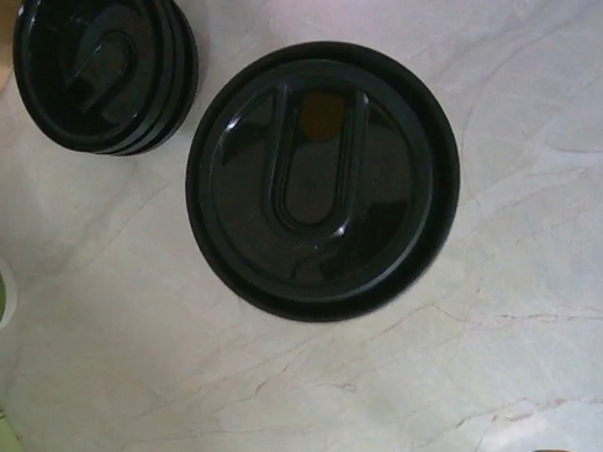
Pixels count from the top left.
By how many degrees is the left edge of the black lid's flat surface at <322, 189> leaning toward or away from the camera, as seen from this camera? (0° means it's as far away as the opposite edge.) away by 8°
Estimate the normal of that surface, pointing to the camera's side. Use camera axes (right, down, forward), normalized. [-0.17, 0.04, -0.98]
